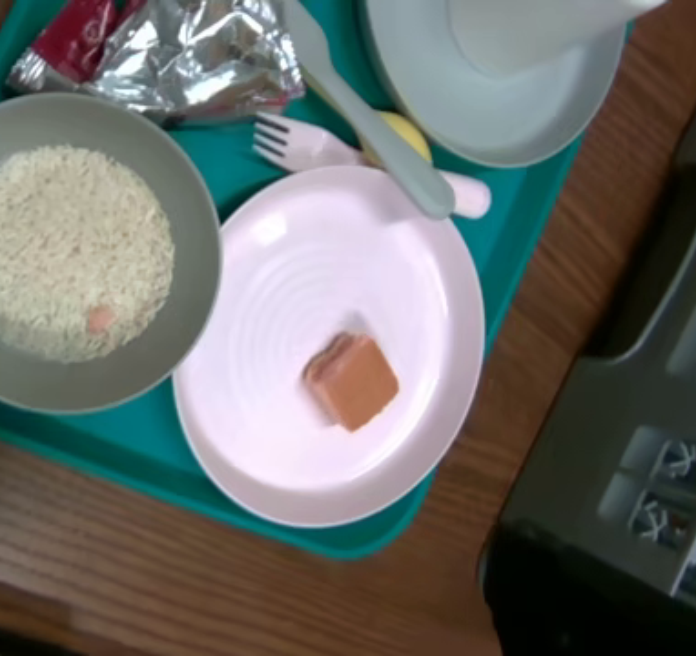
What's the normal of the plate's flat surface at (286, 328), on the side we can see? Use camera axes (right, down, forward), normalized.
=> (0.56, 0.13, -0.82)
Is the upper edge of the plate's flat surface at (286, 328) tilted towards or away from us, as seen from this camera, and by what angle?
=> 8 degrees towards
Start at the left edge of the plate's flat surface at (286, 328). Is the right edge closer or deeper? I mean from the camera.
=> deeper
